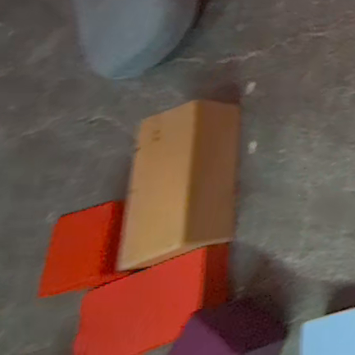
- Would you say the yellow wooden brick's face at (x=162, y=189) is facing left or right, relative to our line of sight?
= Left.
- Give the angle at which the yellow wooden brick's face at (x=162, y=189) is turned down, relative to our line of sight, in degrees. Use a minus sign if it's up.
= -10
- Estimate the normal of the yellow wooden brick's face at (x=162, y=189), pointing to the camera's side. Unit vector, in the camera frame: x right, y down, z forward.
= x=-0.69, y=-0.13, z=-0.71
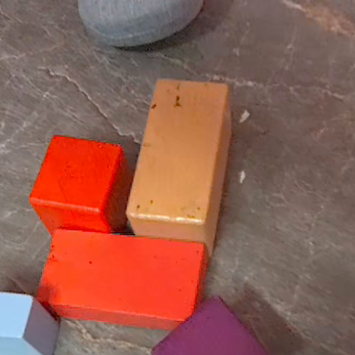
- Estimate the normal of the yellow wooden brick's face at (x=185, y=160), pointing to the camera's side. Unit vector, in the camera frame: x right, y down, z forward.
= x=-0.12, y=-0.53, z=-0.84
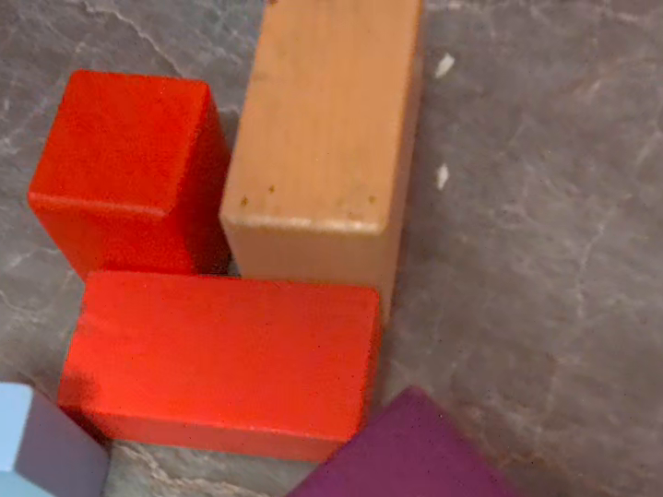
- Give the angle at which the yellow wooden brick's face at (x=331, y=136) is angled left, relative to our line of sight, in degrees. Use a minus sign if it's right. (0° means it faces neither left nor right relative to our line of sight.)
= 8
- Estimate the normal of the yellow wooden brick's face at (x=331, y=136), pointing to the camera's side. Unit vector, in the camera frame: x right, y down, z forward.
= x=-0.09, y=-0.61, z=-0.79
